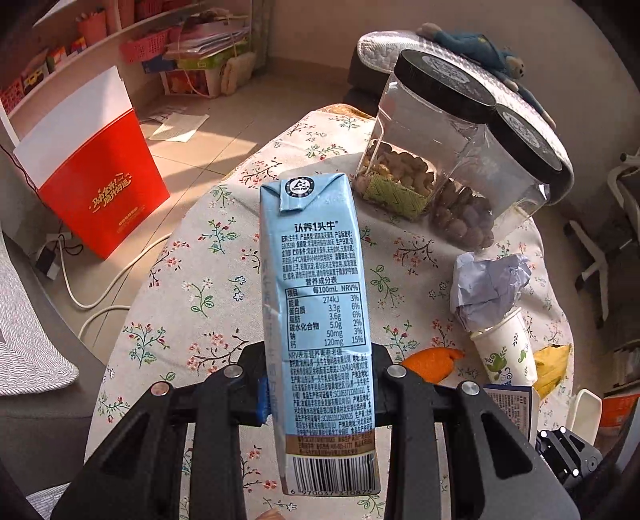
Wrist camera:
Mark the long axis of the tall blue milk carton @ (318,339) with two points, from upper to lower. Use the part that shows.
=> (305,175) and (332,499)
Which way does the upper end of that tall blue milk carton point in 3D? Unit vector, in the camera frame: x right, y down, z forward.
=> (-0.09, -0.95, 0.29)
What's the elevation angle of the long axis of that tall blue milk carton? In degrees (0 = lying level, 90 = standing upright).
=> 8°
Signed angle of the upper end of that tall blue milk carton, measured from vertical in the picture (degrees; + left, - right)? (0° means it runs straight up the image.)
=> 5
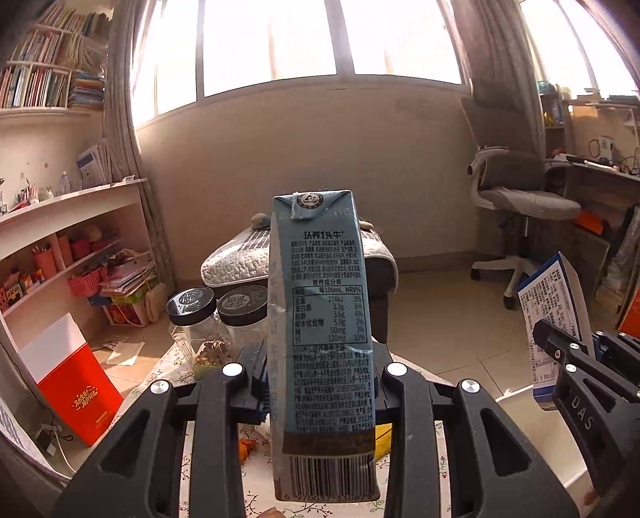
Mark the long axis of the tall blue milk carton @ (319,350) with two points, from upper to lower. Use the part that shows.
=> (317,191) and (321,505)
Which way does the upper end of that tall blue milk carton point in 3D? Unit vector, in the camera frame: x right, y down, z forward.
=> (-0.02, -0.92, 0.39)
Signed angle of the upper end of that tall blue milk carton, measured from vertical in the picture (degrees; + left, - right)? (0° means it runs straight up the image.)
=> 1
